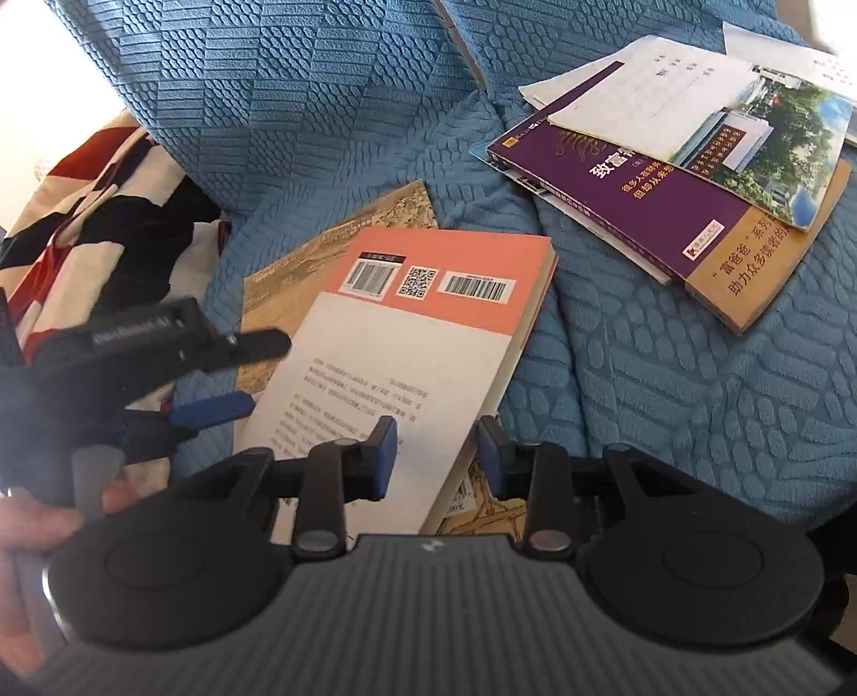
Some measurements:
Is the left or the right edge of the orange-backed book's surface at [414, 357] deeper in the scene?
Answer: The left edge.
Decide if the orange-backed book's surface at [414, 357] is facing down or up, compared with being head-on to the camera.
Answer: Up.
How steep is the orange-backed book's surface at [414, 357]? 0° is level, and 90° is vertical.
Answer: 1°.
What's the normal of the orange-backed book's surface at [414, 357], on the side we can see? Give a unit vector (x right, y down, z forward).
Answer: (-0.46, -0.45, -0.77)
